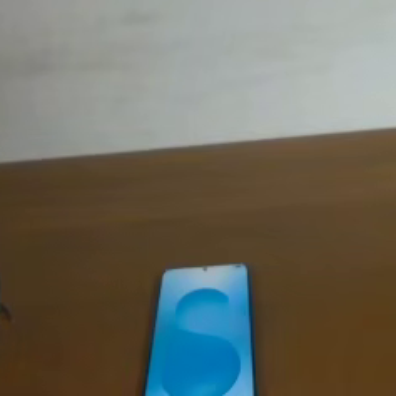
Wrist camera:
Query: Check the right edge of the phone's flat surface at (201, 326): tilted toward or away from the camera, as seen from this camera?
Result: toward
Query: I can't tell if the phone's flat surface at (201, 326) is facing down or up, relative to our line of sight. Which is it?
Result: up
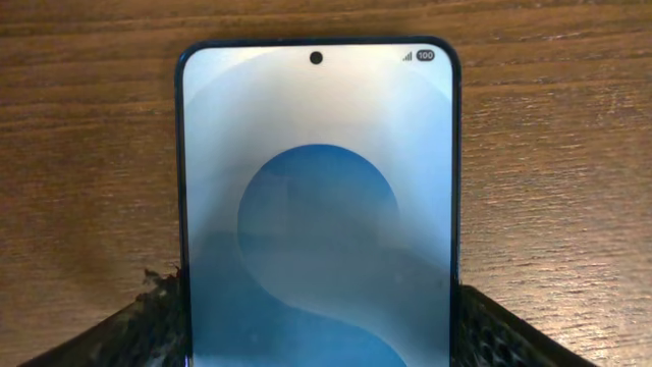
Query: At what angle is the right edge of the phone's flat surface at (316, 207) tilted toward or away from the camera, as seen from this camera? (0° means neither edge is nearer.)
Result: 2° toward
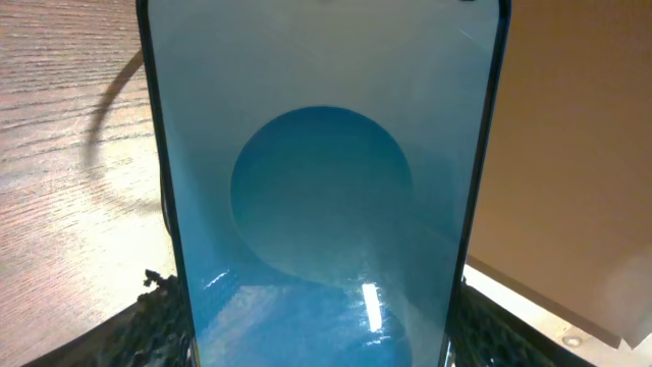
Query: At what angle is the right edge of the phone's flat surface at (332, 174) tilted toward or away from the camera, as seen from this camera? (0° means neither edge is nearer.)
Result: 4° away
